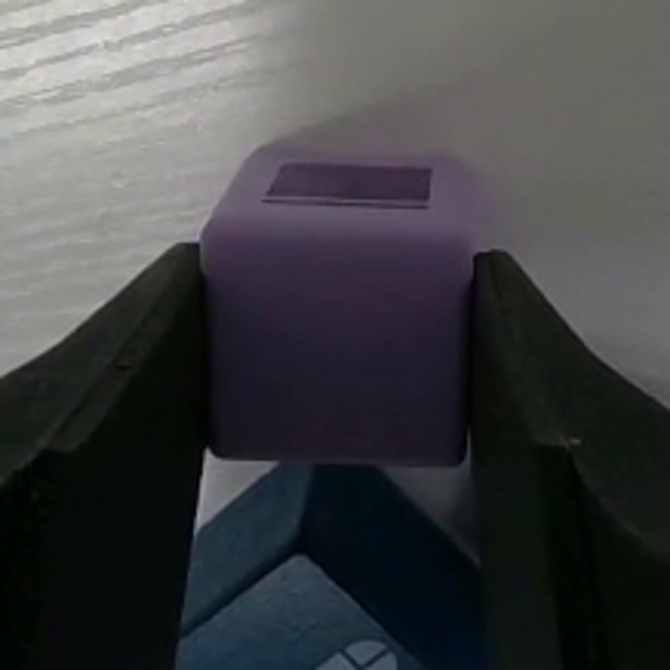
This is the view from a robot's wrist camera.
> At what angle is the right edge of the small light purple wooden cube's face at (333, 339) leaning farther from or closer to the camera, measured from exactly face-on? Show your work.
Normal (right, down, forward): x=-0.12, y=0.36, z=-0.93
Result: Closer to the camera by 7°
